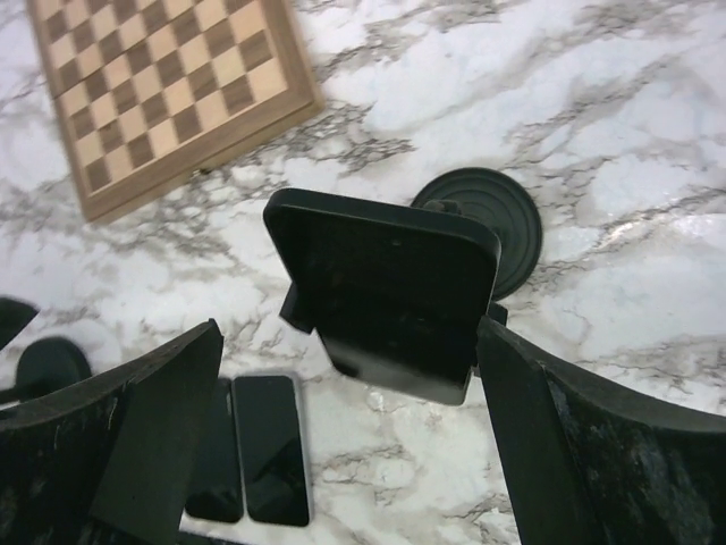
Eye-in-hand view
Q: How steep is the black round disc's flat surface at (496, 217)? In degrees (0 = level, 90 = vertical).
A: 1 deg
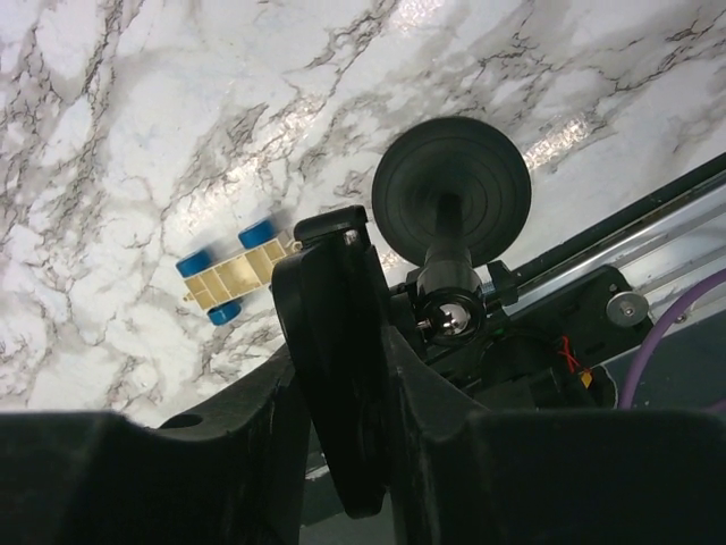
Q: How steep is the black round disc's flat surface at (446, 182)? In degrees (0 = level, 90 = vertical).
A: 4 deg
